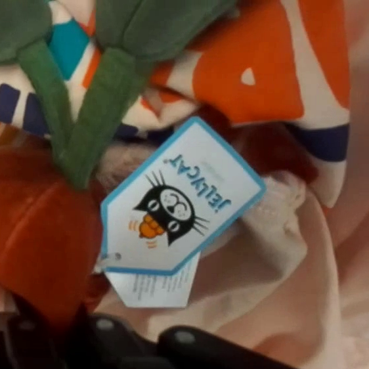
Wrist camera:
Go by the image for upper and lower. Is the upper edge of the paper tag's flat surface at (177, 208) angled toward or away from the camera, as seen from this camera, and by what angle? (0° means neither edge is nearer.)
16 degrees toward.
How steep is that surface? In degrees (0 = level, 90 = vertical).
2 degrees.
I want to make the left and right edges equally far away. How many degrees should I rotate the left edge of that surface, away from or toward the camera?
Turn it 17 degrees away from the camera.
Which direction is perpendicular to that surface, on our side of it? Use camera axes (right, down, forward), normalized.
x=0.29, y=0.21, z=-0.93
